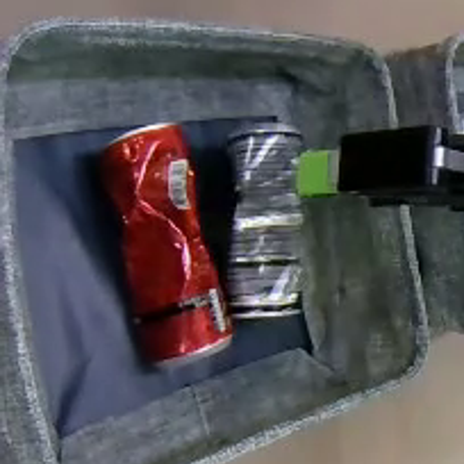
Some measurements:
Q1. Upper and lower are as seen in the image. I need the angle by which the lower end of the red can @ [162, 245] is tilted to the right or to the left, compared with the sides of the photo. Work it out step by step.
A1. Ends: lower [191, 360]; upper [140, 128]
Result: 12 degrees right

